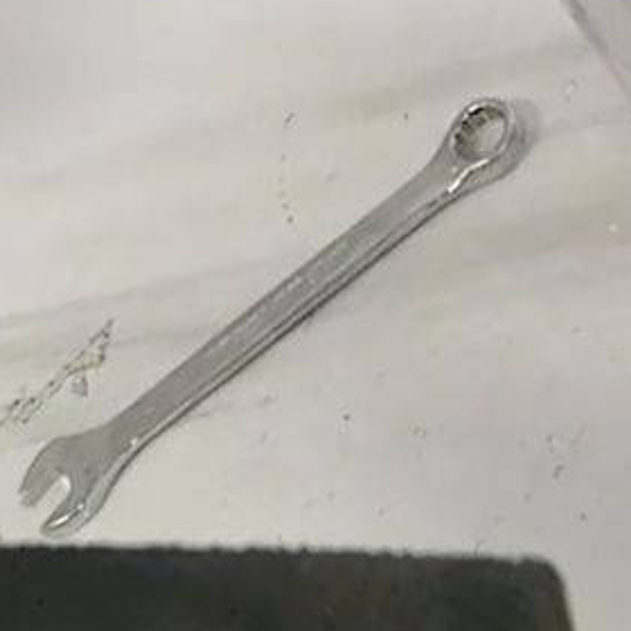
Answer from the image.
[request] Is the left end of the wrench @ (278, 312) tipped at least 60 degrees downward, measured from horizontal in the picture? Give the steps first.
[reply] Ends: left (29, 512); right (522, 115)
Result: No.
